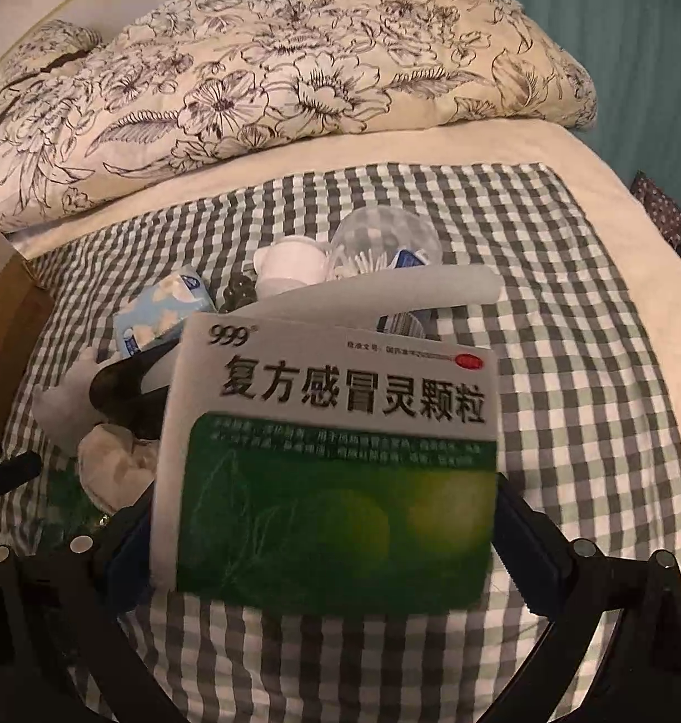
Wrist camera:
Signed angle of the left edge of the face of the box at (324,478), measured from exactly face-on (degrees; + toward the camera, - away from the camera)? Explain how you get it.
Normal (right, down, forward): (0.11, -0.32, -0.94)
Result: 4
